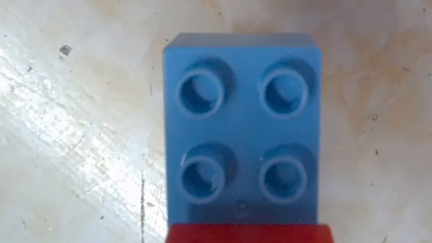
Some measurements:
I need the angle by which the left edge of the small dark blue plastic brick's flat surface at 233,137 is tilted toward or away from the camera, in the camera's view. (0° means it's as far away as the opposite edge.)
away by 1 deg
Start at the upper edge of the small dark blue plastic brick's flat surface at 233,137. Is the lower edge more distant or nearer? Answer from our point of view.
more distant
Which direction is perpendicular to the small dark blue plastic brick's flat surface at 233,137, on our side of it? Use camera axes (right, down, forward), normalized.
[-0.06, 0.18, -0.98]
